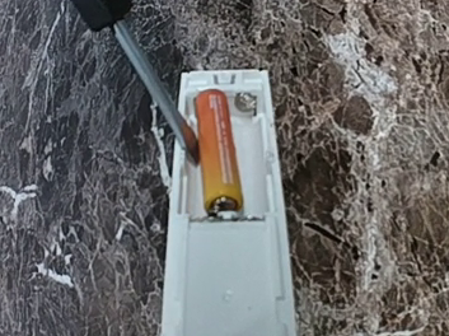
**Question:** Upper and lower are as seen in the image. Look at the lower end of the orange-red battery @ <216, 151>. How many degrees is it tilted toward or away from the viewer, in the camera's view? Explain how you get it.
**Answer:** Ends: lower <225, 212>; upper <208, 90>
Axis, upper to lower (right, down, forward): x=0.12, y=0.77, z=-0.62
Result: toward the viewer by 42°

